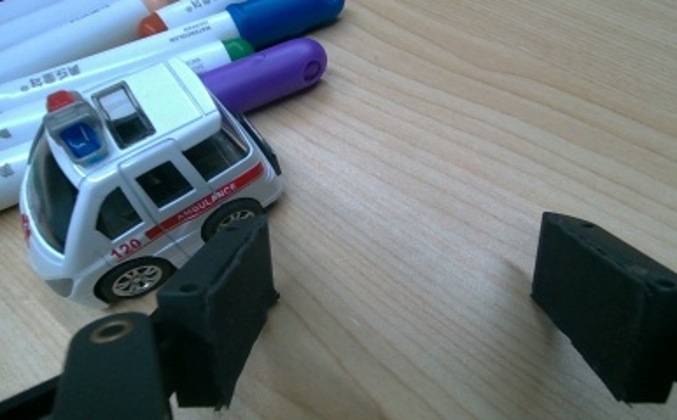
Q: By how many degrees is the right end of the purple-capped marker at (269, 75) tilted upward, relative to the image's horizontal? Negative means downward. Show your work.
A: Ends: right (325, 53); left (211, 99)
Result: 22
